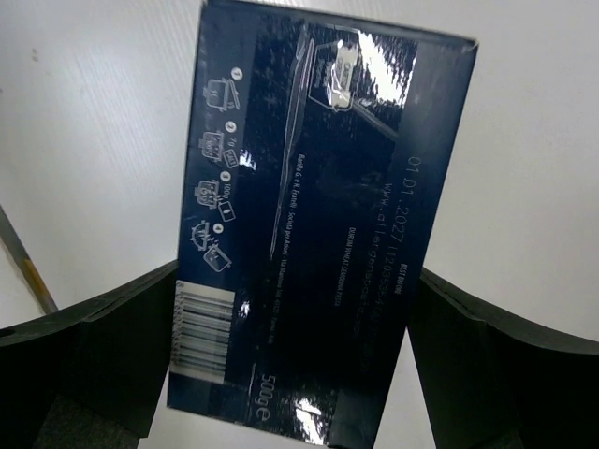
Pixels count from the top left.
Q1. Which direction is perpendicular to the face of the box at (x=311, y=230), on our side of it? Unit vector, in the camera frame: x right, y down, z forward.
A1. (-0.10, 0.22, -0.97)

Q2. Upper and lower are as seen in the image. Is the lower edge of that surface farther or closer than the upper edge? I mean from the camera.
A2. farther

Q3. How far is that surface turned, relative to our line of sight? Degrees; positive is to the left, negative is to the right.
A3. 4

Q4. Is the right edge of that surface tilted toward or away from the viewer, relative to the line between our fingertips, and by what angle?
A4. toward by 4°

